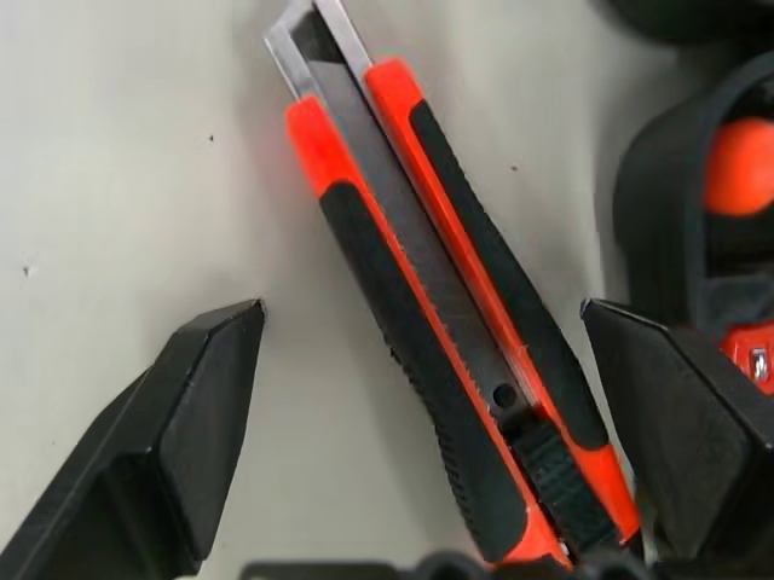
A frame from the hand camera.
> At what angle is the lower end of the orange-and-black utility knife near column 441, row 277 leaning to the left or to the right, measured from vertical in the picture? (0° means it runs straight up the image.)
28° to the right.
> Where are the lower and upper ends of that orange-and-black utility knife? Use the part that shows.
column 593, row 561 and column 291, row 2
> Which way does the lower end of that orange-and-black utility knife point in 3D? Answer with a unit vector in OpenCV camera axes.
x=0.47, y=0.88, z=-0.01
